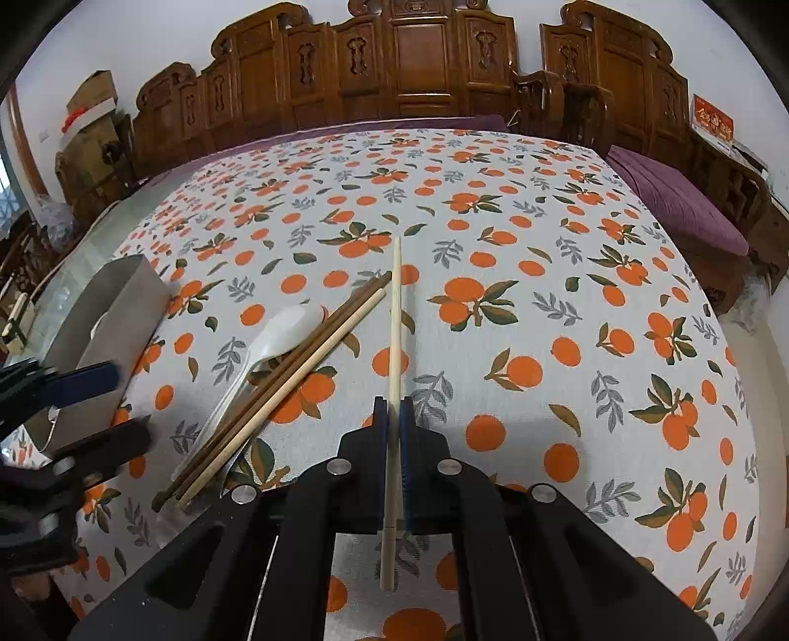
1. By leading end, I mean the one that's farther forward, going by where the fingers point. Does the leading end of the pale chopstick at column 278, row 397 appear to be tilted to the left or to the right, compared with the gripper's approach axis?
right
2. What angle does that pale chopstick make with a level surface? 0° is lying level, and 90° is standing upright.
2 deg
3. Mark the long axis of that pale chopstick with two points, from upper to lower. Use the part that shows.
column 384, row 290 and column 179, row 507
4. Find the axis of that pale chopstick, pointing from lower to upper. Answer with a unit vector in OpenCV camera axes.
x=0.58, y=-0.64, z=0.51
